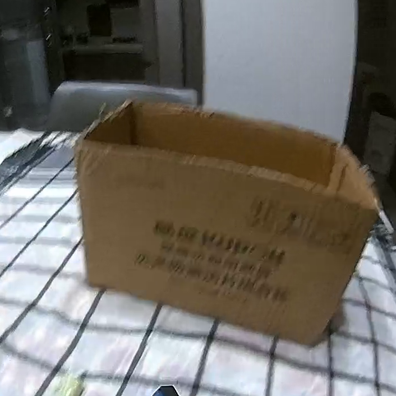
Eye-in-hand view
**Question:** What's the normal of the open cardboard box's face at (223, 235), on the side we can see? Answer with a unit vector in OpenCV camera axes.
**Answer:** x=-0.18, y=0.47, z=-0.86

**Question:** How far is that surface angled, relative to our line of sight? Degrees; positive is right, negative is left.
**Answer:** -10

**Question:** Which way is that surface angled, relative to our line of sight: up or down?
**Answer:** Down

